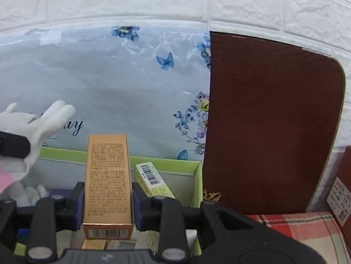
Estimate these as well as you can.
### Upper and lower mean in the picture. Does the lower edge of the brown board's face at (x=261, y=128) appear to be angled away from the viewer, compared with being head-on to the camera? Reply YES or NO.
YES

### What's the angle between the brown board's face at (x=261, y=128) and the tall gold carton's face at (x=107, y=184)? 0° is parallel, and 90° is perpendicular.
74 deg

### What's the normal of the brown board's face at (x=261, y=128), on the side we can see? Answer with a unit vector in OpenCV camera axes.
x=0.00, y=0.39, z=-0.92

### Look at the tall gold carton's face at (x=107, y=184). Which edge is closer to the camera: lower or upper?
the lower edge

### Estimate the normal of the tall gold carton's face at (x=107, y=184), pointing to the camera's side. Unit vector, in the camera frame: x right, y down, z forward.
x=0.19, y=-0.75, z=-0.63

